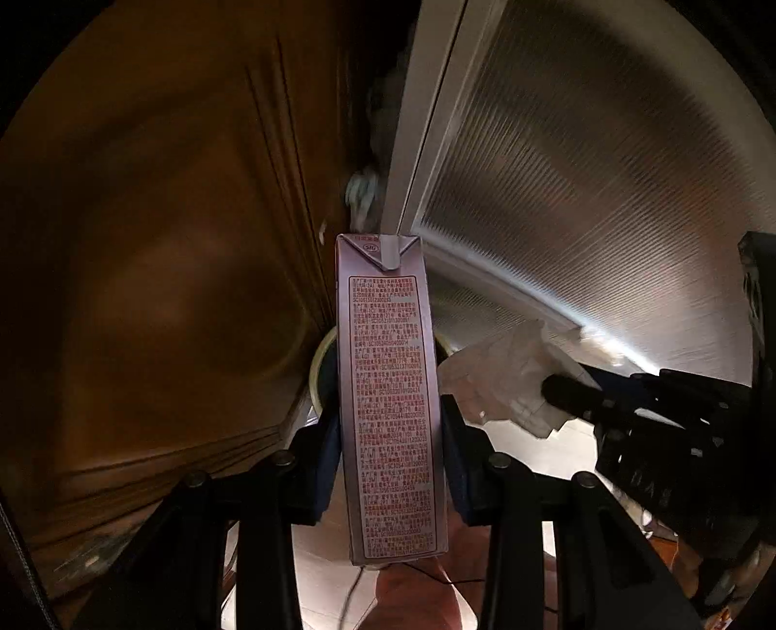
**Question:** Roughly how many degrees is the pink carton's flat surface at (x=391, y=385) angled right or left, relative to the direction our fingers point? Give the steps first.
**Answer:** Normal (right, down, forward): (0.14, -0.34, -0.93)
Fingers: (-0.02, -0.22, 0.97)
Result: 8 degrees right

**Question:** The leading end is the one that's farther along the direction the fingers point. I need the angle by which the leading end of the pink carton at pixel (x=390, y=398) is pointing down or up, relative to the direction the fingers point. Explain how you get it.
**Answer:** Ends: upper (x=377, y=231); lower (x=402, y=562)
Axis, lower to upper (right, down, forward): (-0.07, -0.94, 0.33)
Fingers: (-0.02, -0.22, 0.97)
Result: 58 degrees up

